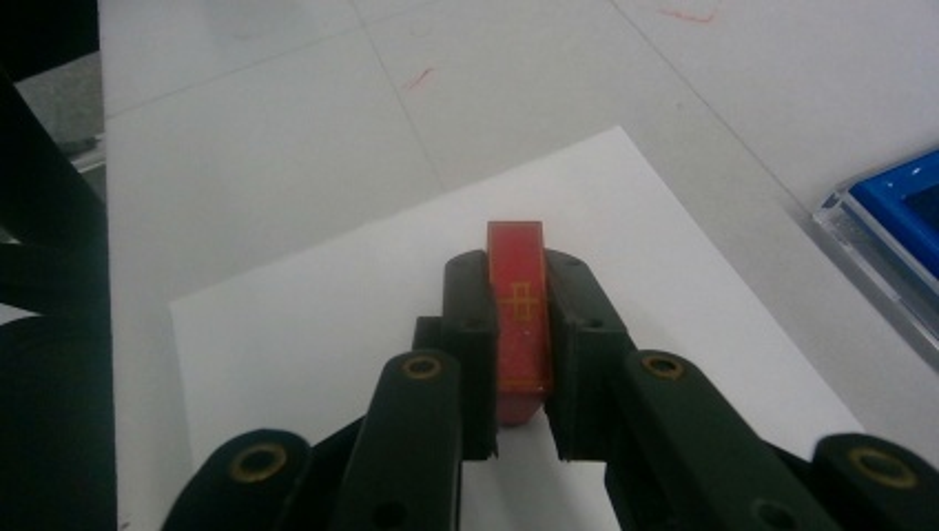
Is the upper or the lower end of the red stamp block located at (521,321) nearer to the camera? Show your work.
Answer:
Ends: upper (516,221); lower (527,425)
Axis, lower to upper (right, down, forward): (0.00, -0.88, 0.47)
Result: lower
